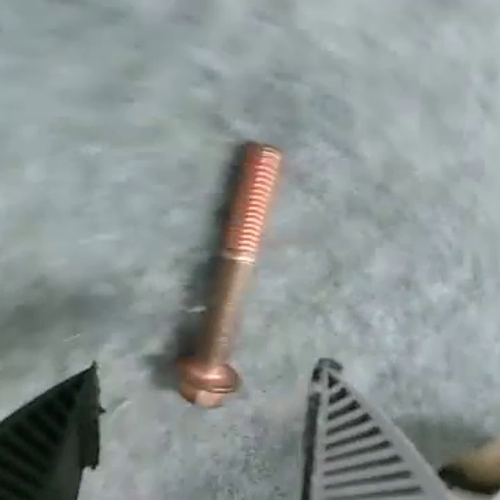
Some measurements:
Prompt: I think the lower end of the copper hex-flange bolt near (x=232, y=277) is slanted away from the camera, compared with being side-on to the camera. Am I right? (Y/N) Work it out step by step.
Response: Ends: lower (x=197, y=404); upper (x=268, y=145)
Axis, upper to lower (right, down, forward): [-0.25, 0.92, 0.31]
Result: Y

